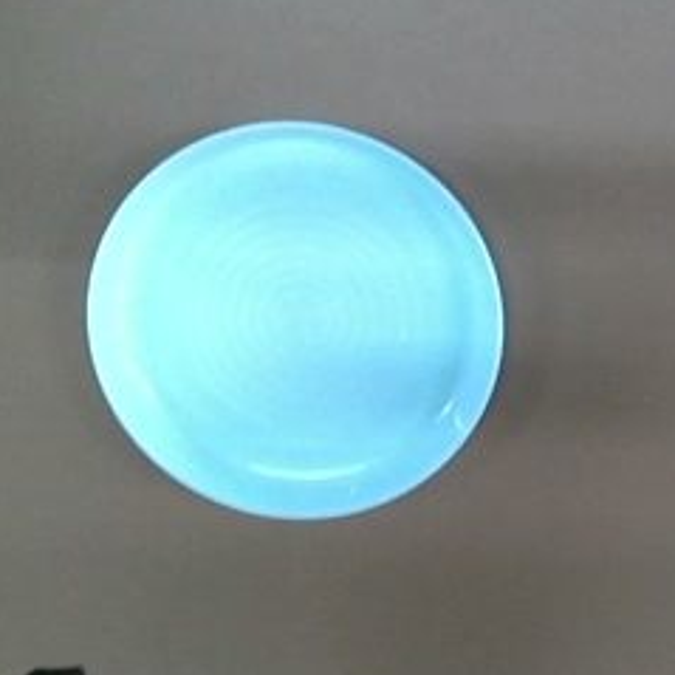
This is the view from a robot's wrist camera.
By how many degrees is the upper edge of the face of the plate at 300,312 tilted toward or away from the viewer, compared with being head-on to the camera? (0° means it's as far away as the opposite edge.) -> 16 deg toward
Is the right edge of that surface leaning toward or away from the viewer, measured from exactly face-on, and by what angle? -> 8 deg toward
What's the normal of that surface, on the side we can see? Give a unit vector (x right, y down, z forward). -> [-0.10, 0.29, -0.95]
